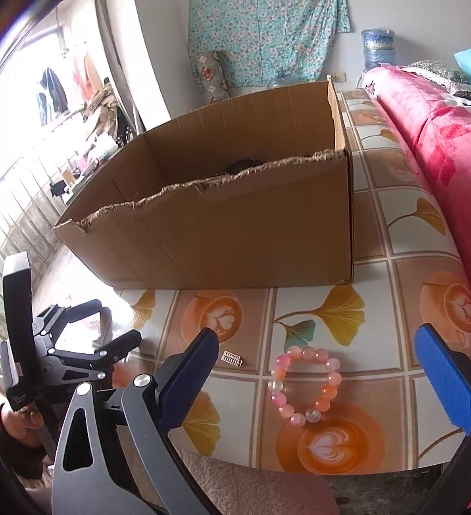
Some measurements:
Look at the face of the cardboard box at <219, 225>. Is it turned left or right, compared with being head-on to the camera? left
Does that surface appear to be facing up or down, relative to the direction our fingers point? down
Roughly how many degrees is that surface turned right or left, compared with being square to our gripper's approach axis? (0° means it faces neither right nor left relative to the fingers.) 1 degree left
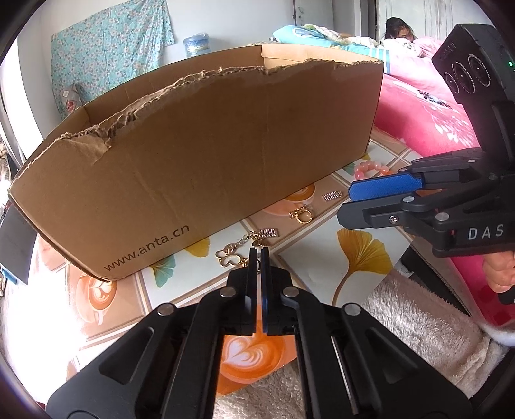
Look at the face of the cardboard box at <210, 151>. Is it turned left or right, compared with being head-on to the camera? right
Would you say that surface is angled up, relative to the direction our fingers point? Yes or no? no
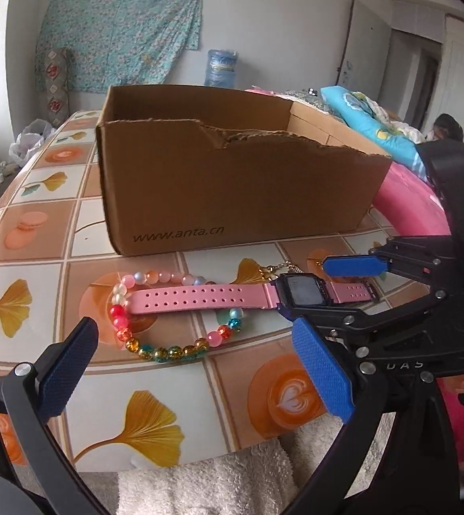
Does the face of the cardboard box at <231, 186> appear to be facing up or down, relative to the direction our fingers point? down
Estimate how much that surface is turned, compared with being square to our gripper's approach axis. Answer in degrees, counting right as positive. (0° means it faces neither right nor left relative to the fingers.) 18
